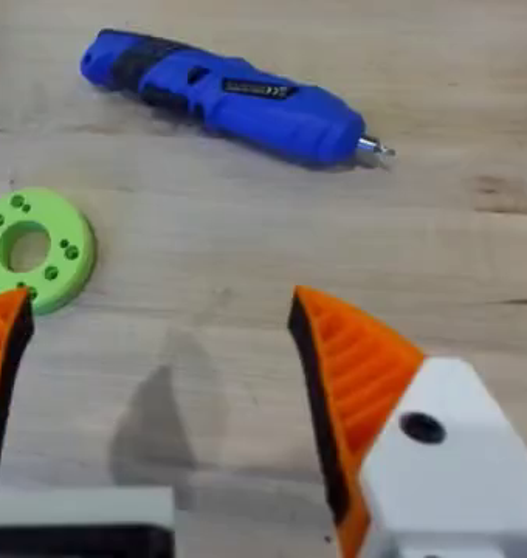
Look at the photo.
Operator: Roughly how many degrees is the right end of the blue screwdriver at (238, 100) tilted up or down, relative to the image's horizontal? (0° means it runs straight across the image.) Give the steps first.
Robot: Ends: right (393, 157); left (86, 43)
Result: 20 degrees down.
